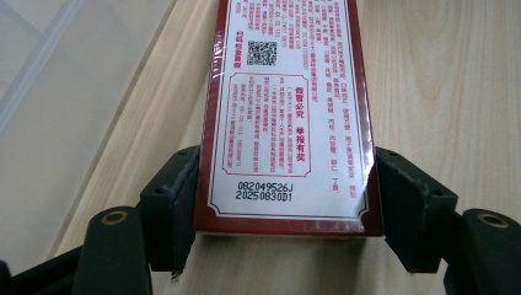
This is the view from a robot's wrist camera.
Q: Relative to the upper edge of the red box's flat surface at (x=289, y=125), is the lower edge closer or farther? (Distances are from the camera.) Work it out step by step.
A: Normal (right, down, forward): (-0.01, -0.33, -0.94)
Result: Closer.
